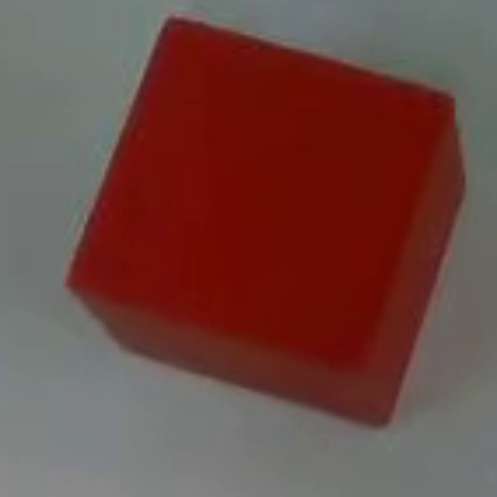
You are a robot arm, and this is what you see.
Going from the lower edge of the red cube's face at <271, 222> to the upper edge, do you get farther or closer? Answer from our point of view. Farther
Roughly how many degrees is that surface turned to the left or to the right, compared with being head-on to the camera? Left by 8 deg
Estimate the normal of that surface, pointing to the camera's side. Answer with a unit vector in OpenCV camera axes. x=-0.14, y=-0.31, z=-0.94
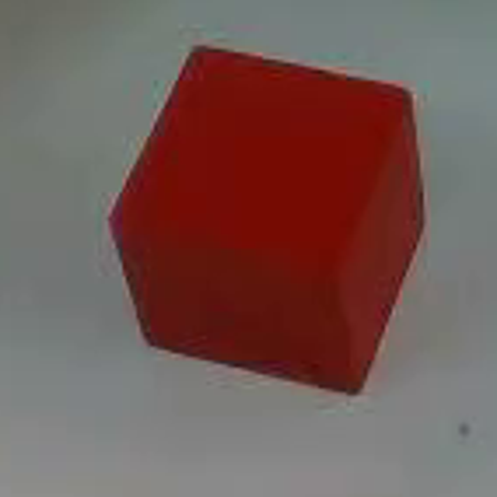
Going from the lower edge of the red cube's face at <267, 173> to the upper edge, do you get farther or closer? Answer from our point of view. Farther
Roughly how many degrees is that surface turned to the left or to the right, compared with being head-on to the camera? Left by 9 deg
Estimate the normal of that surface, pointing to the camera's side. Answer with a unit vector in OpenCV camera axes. x=-0.13, y=-0.58, z=-0.80
